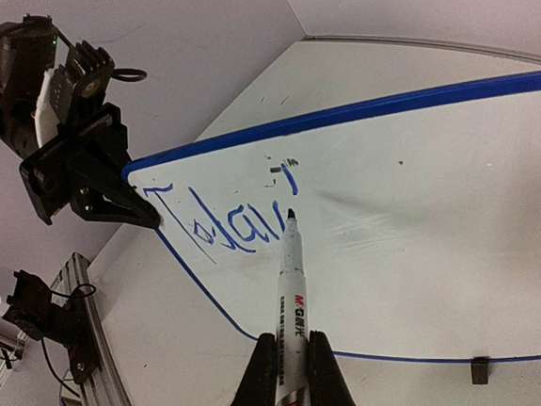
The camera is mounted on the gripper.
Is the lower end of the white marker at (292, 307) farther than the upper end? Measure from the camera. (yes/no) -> No.
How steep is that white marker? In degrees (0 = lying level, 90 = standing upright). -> 14°.
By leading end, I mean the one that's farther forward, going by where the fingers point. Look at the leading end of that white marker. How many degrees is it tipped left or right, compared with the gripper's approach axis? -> 0°.
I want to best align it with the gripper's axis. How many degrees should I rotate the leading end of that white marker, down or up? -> Turn it down by 5°.
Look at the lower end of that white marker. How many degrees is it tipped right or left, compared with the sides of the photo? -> Right by 1°.
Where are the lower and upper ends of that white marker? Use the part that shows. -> (293, 405) and (291, 209)
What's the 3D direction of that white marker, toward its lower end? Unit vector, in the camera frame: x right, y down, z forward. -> (-0.05, 0.58, -0.81)
